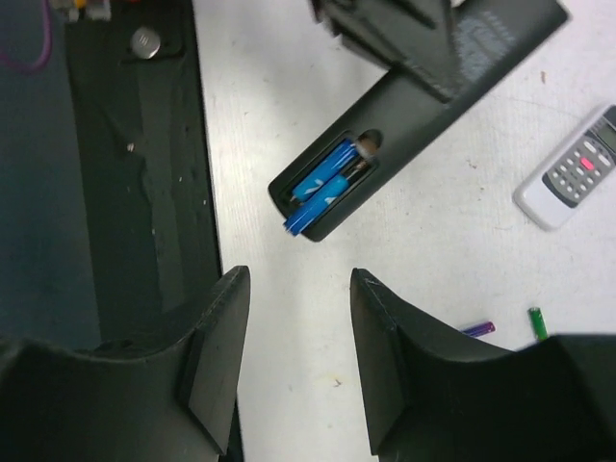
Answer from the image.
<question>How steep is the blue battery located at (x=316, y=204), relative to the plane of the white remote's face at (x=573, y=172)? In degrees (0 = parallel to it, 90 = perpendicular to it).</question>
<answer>6 deg</answer>
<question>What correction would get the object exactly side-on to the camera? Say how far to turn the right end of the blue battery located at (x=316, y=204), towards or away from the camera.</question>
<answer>Turn it 6 deg away from the camera</answer>
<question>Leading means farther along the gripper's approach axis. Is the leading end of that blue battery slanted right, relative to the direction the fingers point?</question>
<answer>Yes</answer>
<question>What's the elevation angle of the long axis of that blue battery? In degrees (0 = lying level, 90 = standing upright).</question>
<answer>7 deg</answer>
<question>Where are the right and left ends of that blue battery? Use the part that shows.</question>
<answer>(x=345, y=177) and (x=288, y=230)</answer>
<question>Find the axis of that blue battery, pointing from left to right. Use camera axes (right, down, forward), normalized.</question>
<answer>(0.73, -0.67, -0.17)</answer>
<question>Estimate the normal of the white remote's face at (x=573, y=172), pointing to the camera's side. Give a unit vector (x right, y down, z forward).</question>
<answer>(-0.06, 0.02, -1.00)</answer>
